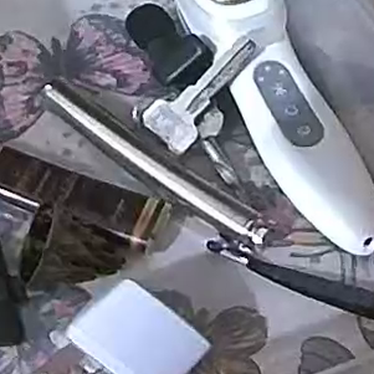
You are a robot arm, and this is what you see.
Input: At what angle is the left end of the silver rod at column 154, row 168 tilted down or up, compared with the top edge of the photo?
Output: 35 degrees up
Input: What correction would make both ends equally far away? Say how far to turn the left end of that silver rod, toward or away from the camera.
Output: turn it 18 degrees toward the camera
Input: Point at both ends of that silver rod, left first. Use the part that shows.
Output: column 46, row 86 and column 268, row 241
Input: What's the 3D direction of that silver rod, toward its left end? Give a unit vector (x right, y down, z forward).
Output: x=-0.77, y=-0.58, z=0.26
